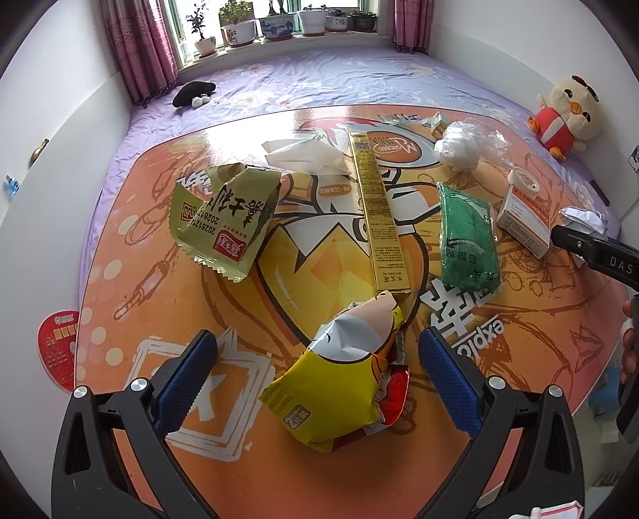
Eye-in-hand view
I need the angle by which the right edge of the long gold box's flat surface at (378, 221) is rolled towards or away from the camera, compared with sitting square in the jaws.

Towards by 5 deg

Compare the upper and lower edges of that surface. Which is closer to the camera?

Lower

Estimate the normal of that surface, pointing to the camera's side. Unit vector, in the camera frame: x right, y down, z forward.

[-0.06, -0.54, -0.84]

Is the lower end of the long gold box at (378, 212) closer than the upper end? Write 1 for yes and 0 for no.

1

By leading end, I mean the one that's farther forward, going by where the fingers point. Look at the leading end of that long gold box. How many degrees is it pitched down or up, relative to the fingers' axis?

Up by 42 deg

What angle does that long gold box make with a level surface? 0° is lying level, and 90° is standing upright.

0 deg

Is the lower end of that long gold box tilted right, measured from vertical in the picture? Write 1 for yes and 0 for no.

1

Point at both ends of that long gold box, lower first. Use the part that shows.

(395, 295) and (356, 130)

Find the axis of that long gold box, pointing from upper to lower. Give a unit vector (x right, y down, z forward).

[0.02, 0.84, -0.54]

